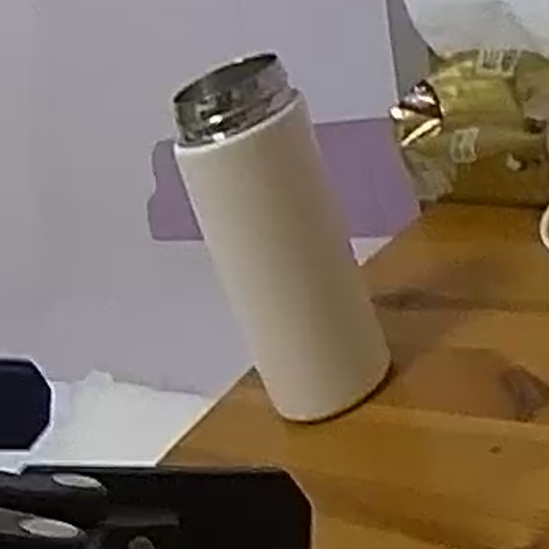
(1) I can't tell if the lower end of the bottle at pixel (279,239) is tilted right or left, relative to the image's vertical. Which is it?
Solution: right
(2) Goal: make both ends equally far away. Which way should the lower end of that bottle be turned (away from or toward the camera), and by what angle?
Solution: turn it toward the camera by 20 degrees
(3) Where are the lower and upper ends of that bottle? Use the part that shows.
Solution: (350,406) and (219,68)
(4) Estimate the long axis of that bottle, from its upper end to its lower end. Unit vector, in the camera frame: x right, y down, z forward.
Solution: (0.39, 0.84, 0.36)
